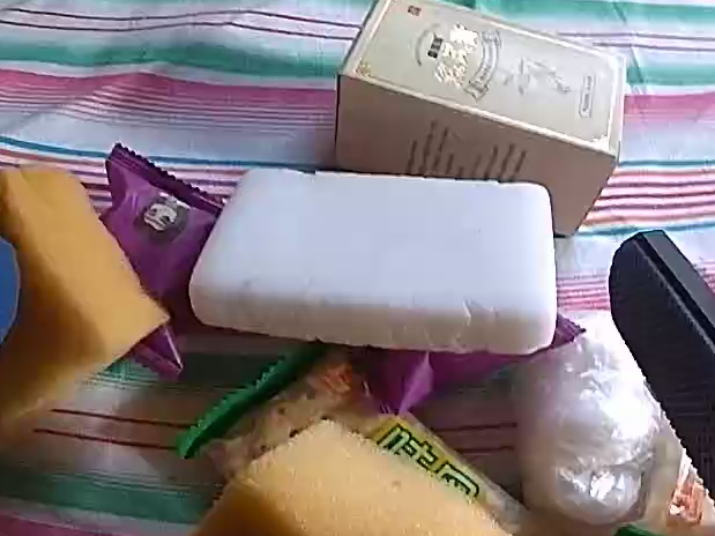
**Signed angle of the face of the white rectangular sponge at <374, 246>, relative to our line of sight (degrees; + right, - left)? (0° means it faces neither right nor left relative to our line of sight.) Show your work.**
Normal (right, down, forward): (-0.05, -0.65, -0.76)
Result: -3

